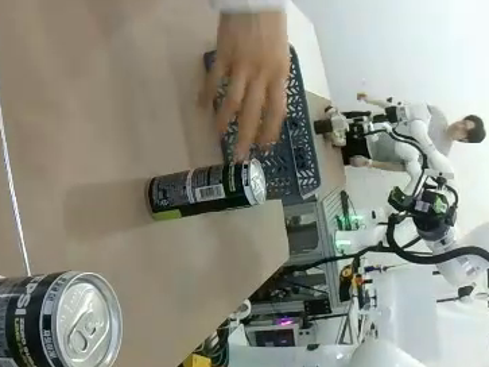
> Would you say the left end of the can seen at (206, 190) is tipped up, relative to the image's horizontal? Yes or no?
no
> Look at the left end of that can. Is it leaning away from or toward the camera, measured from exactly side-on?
away
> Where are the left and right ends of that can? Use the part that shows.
(148, 200) and (265, 181)
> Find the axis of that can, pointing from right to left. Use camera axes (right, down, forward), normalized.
x=-0.95, y=0.15, z=0.28
